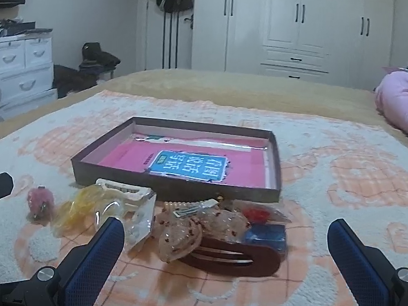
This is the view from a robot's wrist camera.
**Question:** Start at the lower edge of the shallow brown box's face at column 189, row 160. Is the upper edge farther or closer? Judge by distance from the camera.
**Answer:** Farther.

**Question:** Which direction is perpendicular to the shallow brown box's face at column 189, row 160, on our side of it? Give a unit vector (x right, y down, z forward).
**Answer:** (0.04, -0.90, -0.43)

